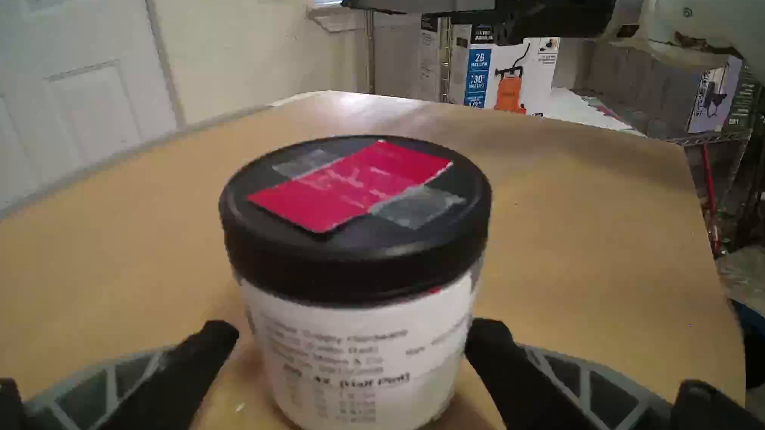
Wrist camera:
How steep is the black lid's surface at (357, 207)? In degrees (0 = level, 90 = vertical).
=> 5 deg
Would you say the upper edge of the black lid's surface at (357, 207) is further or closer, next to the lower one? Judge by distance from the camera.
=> further
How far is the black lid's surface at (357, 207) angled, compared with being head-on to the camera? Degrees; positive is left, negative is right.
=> -3
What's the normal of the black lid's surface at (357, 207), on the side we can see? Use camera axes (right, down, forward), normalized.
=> [0.07, -0.82, -0.57]
